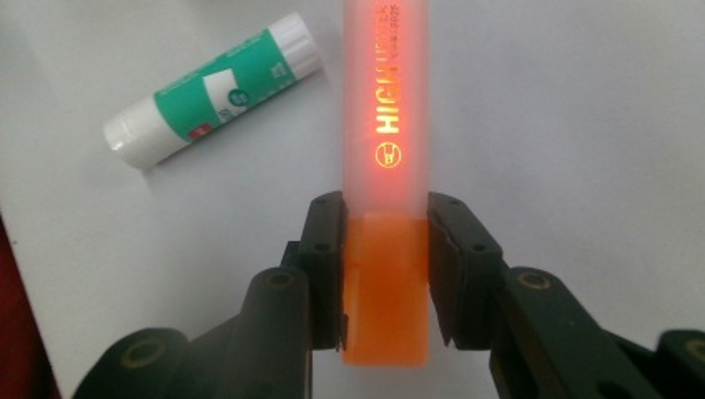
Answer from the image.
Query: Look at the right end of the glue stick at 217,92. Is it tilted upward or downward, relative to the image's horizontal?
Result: Up
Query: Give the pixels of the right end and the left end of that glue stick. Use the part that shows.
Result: 311,38 and 115,152
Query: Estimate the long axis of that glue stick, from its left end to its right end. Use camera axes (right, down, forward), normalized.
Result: (0.87, -0.49, -0.03)
